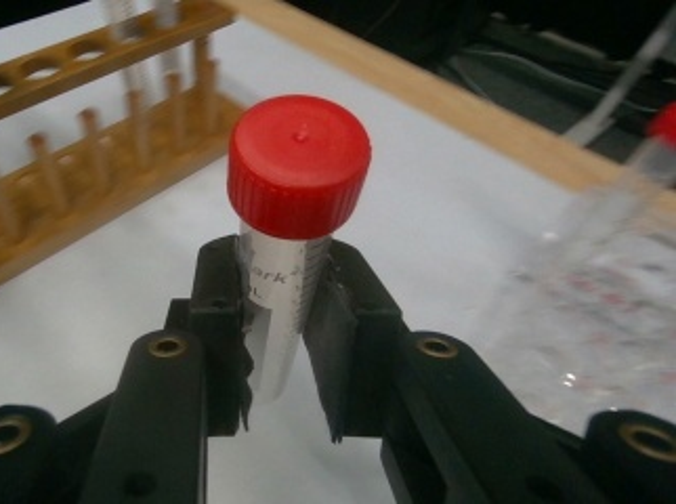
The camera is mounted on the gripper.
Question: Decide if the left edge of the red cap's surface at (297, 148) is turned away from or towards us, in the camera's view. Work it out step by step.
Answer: Normal (right, down, forward): x=0.22, y=-0.43, z=-0.88
Result: Towards

